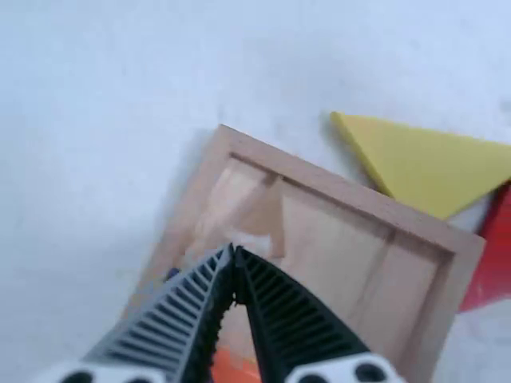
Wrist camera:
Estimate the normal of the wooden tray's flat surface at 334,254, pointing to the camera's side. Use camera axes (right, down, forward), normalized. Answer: x=-0.04, y=-0.15, z=-0.99
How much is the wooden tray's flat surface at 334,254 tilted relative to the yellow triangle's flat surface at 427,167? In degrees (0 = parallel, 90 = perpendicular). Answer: 4 deg
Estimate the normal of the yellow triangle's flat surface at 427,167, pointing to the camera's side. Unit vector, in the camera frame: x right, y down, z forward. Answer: x=-0.07, y=-0.21, z=-0.98
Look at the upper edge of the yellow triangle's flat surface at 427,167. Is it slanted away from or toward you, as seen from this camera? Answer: away from me
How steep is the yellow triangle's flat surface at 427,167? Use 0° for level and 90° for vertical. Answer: 2 deg
